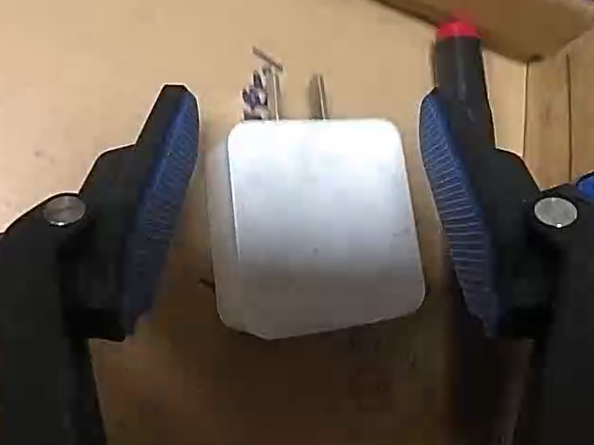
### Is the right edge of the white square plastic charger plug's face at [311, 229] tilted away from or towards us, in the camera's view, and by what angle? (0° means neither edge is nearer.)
away by 17 deg

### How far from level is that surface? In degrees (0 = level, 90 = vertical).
7 deg

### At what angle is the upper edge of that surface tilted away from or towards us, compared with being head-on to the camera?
0 deg

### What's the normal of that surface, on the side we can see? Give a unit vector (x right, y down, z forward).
(0.27, 0.00, -0.96)

